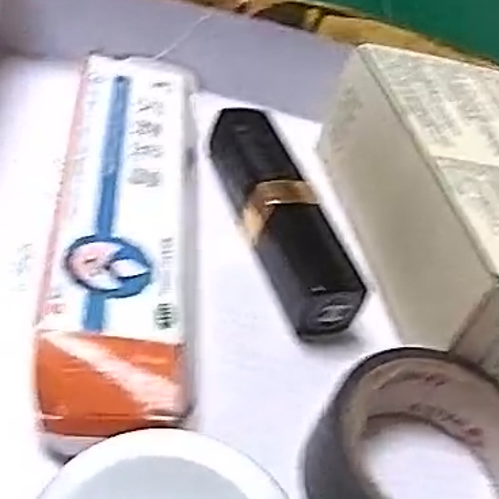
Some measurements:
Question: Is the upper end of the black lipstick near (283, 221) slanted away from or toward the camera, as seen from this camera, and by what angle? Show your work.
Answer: Ends: upper (226, 108); lower (338, 336)
Axis, lower to upper (right, down, forward): (-0.33, -0.74, 0.58)
Result: 37 deg away

